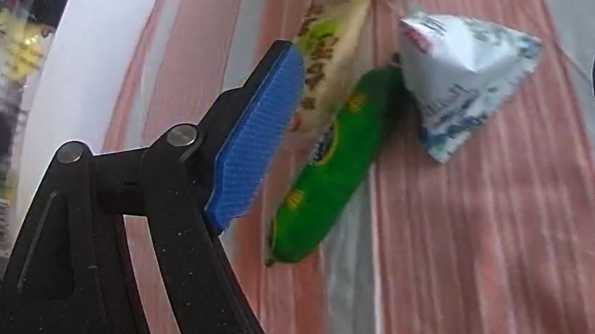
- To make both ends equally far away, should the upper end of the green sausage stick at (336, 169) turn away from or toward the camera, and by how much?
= turn it away from the camera by 5°
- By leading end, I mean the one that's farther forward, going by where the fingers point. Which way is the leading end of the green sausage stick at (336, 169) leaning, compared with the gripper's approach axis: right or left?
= right
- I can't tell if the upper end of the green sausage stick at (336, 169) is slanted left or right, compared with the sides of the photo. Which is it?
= right
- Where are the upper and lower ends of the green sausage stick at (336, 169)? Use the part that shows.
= (399, 67) and (272, 268)
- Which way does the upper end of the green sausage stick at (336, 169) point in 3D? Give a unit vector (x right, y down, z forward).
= [0.54, -0.84, -0.12]
